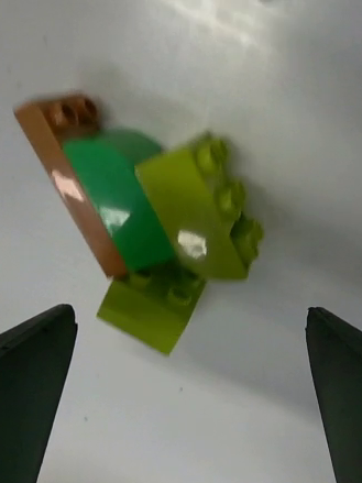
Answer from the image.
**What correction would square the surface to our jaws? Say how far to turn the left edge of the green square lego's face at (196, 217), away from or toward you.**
Turn it toward me by 12 degrees

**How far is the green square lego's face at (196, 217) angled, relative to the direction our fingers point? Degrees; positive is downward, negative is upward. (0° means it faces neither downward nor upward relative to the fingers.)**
-25

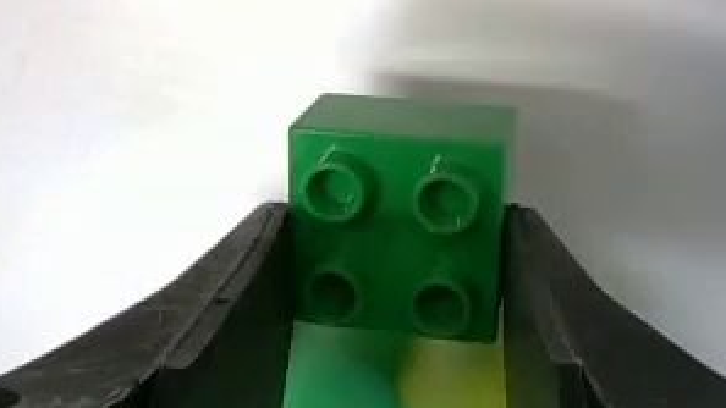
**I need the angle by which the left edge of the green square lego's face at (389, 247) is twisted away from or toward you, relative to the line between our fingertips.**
Away by 7 degrees

